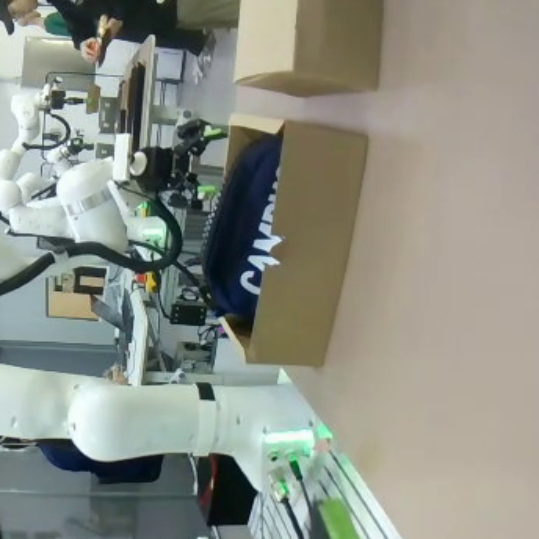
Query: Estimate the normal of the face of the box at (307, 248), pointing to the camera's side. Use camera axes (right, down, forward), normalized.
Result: x=0.31, y=0.30, z=-0.90
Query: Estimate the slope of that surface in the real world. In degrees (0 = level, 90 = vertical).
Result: 89 degrees.
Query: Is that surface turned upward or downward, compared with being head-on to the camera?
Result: Down.
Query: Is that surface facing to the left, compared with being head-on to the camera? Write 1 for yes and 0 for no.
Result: 0
